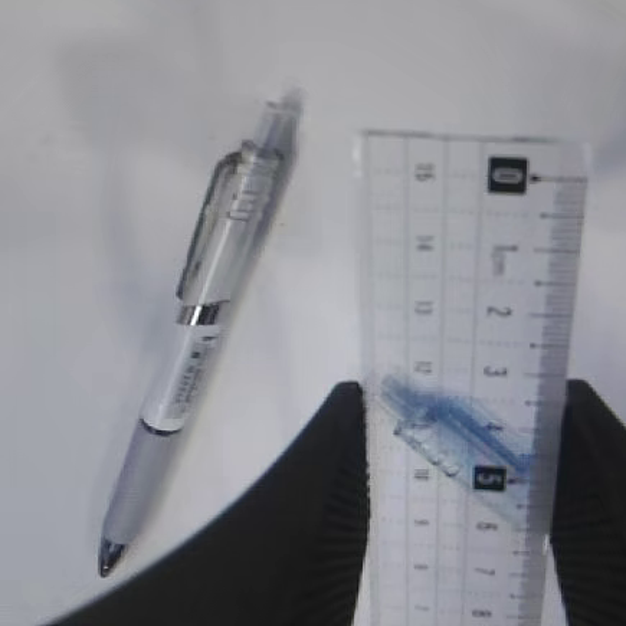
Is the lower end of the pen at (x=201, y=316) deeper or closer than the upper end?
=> deeper
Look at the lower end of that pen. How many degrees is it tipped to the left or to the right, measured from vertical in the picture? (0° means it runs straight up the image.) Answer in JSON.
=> {"direction": "left", "degrees": 20}
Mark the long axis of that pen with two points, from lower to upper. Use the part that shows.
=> (x=104, y=576) and (x=284, y=89)
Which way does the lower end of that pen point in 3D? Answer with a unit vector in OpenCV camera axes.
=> [-0.34, 0.87, 0.37]
